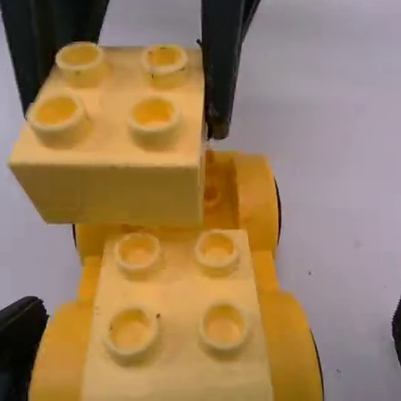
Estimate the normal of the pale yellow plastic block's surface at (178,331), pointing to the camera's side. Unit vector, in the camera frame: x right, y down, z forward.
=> [-0.01, -0.69, -0.72]
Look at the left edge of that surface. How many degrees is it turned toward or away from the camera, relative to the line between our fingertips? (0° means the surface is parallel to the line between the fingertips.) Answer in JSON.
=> {"direction": "toward", "degrees": 2}
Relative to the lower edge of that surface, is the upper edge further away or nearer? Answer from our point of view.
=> further away
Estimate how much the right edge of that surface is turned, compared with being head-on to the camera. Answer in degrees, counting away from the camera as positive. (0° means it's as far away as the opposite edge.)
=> -4
